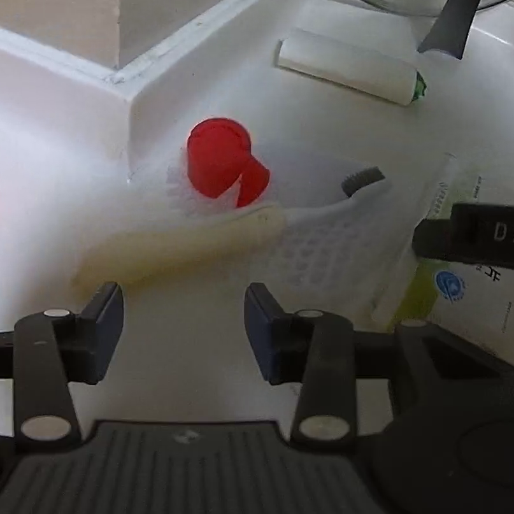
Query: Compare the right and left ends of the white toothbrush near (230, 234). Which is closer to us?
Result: the left end
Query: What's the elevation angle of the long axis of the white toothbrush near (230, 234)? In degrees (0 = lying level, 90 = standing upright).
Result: 4°
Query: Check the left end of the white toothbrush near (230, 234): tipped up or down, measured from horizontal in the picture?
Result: down
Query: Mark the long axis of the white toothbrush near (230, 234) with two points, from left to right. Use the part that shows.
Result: (70, 273) and (389, 191)
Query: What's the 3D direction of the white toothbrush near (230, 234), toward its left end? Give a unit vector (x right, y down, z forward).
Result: [-0.91, 0.25, -0.32]
